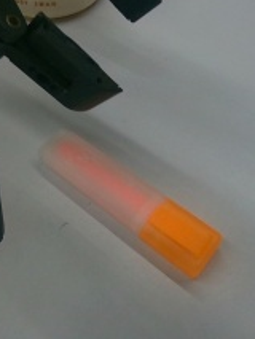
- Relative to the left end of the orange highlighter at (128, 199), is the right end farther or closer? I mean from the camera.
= closer
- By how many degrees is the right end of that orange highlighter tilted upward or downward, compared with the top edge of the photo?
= down by 37 degrees
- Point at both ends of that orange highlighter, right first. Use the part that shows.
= (209, 261) and (50, 140)
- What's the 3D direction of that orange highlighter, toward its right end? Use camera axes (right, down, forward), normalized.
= (0.72, 0.51, -0.47)
